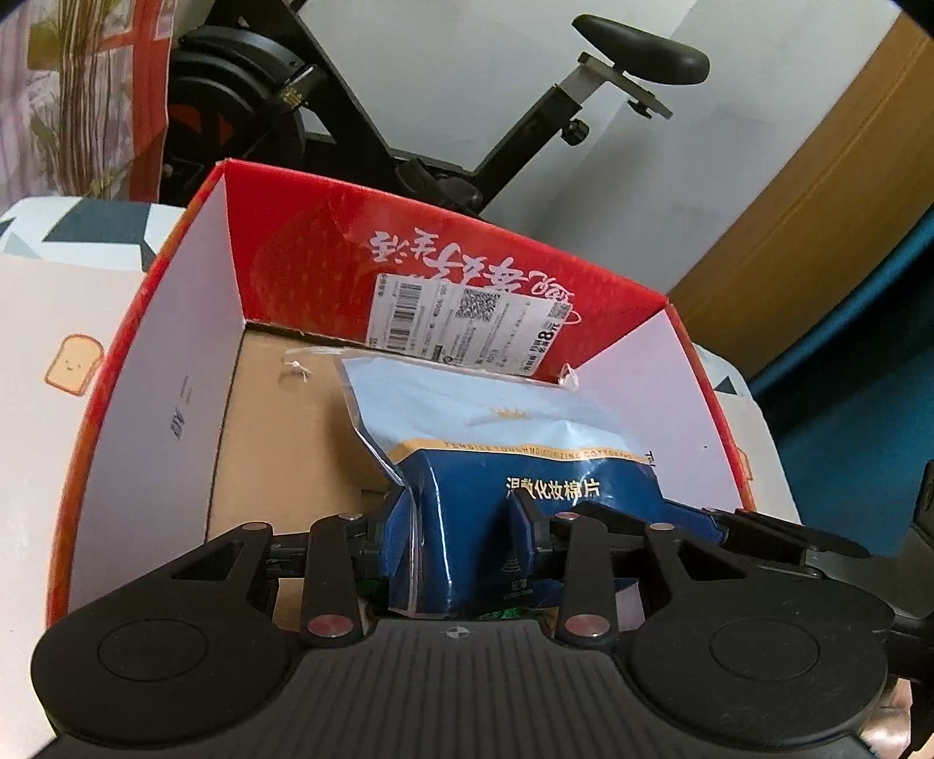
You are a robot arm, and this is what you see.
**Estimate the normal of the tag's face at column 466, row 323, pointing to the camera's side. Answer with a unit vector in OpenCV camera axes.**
[0.12, 0.77, -0.63]

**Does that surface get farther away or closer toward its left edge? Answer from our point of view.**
Closer.

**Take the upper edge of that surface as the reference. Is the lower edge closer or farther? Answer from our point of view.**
Farther.

